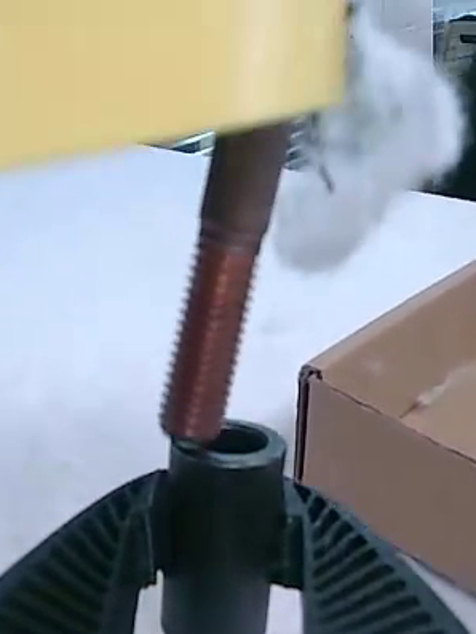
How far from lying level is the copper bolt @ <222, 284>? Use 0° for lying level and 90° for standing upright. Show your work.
Ends: lower <190, 440>; upper <257, 118>
Axis, upper to lower (right, down, forward): x=-0.21, y=0.97, z=0.13
Up: x=-0.04, y=-0.89, z=-0.45
Result: 66°.
